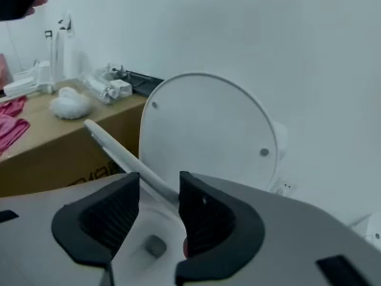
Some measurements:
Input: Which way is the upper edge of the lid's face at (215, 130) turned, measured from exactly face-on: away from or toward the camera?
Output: Toward.
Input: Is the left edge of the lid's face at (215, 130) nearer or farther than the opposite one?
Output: Farther.
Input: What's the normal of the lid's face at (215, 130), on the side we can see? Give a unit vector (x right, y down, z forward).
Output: (-0.52, 0.40, -0.76)
